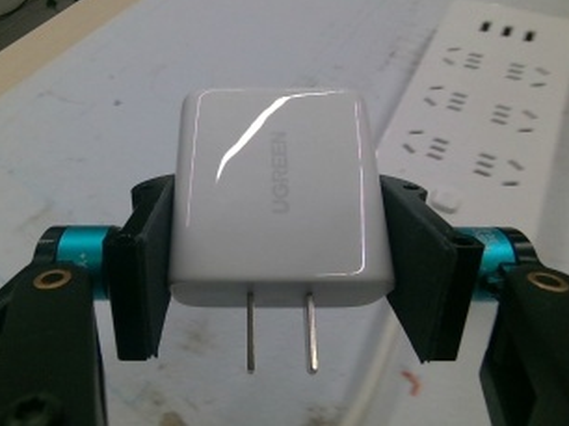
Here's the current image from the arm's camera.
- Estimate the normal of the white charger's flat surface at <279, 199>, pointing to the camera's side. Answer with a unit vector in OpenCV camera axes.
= x=0.06, y=-0.42, z=-0.91
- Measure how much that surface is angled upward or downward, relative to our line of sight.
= 26 degrees up
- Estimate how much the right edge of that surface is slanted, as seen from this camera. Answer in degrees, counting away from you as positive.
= 3
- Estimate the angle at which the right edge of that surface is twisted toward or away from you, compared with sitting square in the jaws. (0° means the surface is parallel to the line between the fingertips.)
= 3 degrees toward
